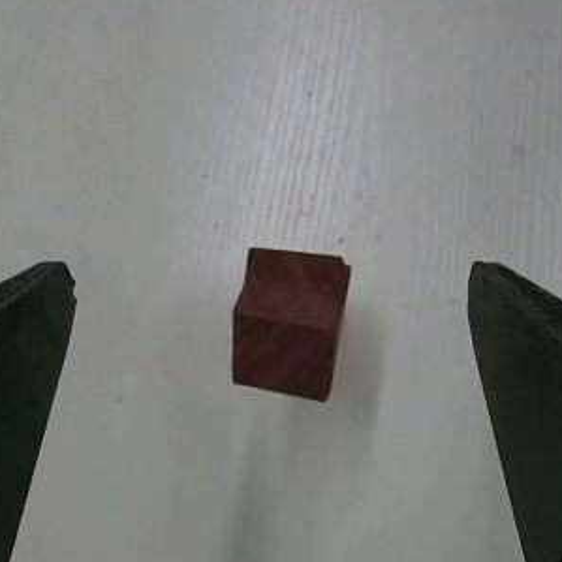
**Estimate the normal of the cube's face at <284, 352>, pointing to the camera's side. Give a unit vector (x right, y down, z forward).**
(-0.18, 0.53, -0.83)

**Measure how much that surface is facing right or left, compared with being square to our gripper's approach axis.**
11° left

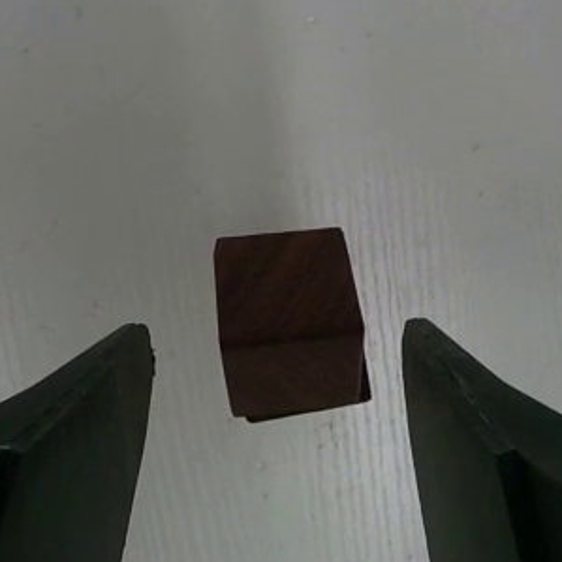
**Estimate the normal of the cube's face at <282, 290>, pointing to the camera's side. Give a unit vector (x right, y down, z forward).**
(-0.06, -0.55, -0.83)

